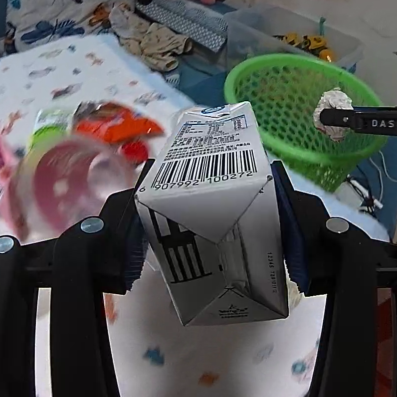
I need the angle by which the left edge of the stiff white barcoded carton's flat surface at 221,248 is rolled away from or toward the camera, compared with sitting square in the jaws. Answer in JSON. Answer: {"direction": "away", "degrees": 6}
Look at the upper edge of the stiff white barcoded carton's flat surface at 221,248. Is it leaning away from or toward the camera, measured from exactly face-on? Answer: toward
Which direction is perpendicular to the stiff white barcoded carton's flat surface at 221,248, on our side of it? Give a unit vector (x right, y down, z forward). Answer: (-0.13, 0.38, -0.91)
